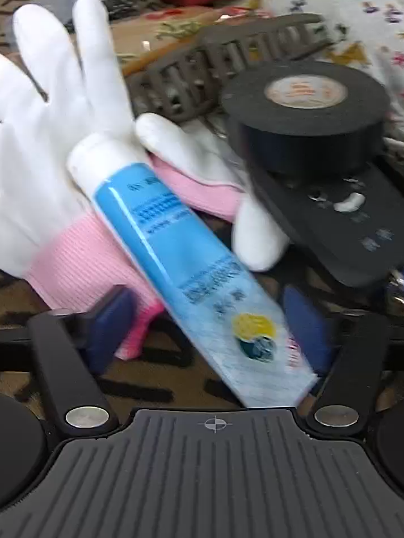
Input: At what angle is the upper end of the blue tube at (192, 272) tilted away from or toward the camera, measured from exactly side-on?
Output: away by 7°
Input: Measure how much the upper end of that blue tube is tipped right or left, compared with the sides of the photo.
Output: left by 38°
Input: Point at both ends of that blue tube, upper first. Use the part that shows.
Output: (90, 135) and (298, 404)
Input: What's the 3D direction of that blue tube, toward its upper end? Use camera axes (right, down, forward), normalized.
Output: x=-0.61, y=-0.79, z=0.09
